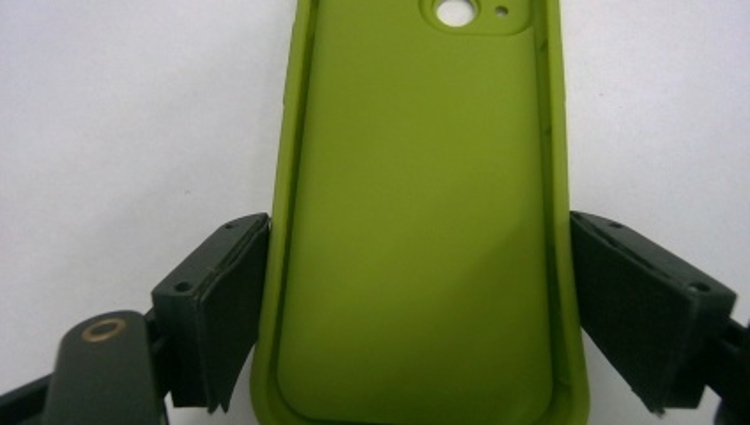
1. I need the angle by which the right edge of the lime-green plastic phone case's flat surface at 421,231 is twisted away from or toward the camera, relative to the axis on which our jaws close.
2 deg toward the camera
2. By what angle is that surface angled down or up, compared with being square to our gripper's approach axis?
31 deg up
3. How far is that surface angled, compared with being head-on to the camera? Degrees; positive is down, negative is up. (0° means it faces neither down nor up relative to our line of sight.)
-10
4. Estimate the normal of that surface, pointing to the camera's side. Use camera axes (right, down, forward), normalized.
[-0.03, -0.23, -0.97]
